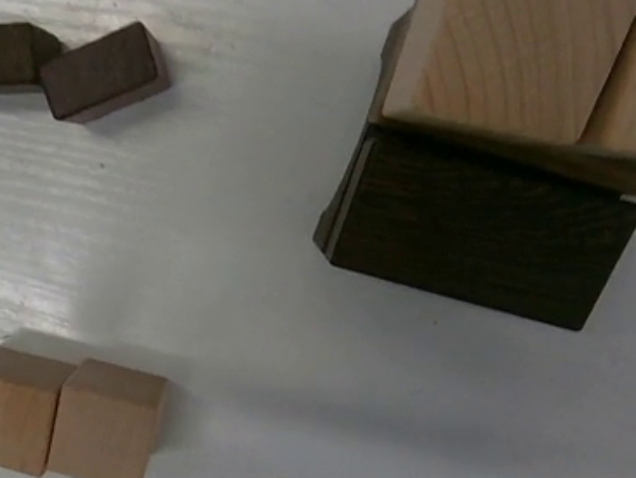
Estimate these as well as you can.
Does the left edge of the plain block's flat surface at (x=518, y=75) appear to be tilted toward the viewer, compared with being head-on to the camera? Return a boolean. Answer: true
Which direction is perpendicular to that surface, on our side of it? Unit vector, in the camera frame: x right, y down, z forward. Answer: x=0.08, y=0.13, z=-0.99
